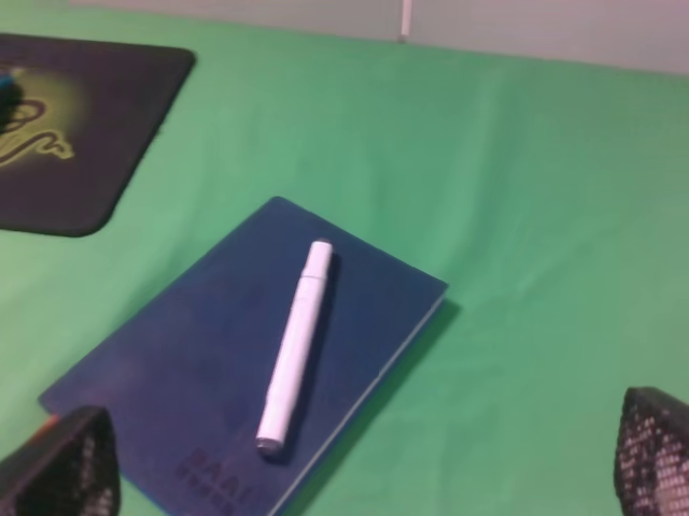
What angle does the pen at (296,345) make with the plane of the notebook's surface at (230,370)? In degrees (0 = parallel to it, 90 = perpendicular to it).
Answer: 2 degrees
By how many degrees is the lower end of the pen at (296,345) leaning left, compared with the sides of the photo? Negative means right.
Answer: 15
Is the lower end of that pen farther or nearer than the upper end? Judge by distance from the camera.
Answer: nearer
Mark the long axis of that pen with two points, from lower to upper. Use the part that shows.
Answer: (266,456) and (323,240)
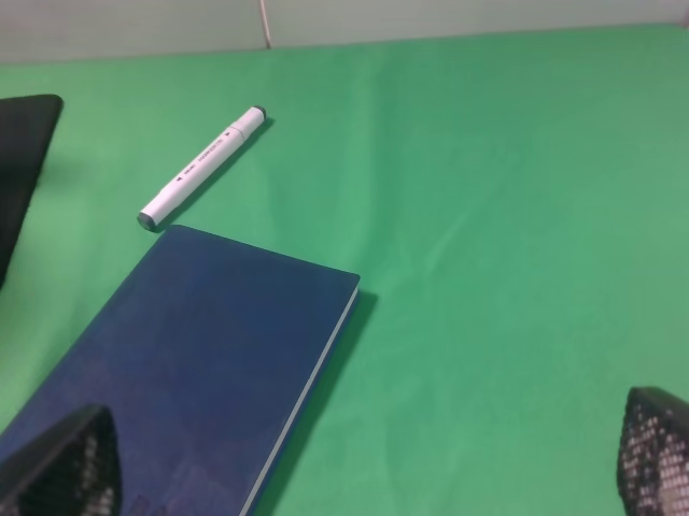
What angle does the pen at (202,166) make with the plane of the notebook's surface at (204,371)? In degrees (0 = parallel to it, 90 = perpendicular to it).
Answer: 1 degree
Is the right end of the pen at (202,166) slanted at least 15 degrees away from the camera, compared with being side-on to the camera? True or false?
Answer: true
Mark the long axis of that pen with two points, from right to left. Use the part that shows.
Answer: (263,110) and (140,224)
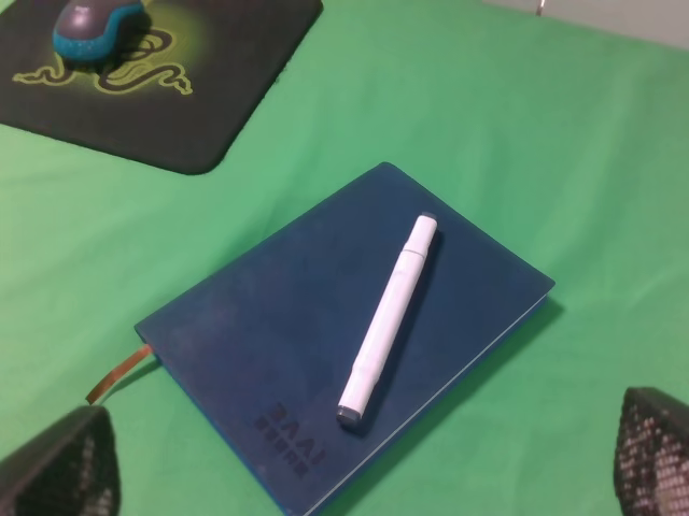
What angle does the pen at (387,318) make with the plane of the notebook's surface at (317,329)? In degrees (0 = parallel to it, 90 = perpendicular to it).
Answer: 2 degrees
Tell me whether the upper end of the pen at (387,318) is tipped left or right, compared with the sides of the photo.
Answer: right
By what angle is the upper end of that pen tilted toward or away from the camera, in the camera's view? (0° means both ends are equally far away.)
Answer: away from the camera by 30 degrees
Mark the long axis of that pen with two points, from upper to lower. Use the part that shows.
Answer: (431,214) and (342,425)
